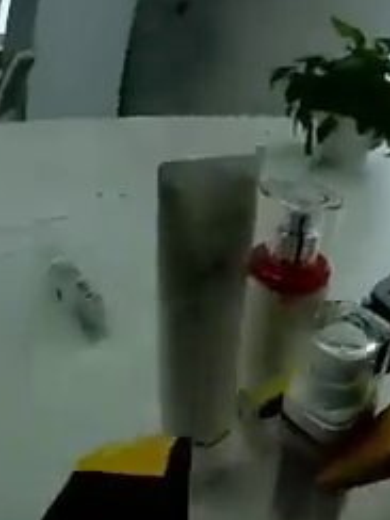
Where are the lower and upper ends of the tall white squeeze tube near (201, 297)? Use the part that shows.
(197, 444) and (216, 151)
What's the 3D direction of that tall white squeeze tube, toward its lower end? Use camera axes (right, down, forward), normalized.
x=-0.07, y=0.92, z=0.39
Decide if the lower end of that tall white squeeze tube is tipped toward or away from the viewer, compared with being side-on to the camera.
away
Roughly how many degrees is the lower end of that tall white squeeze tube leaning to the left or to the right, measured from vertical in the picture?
4° left
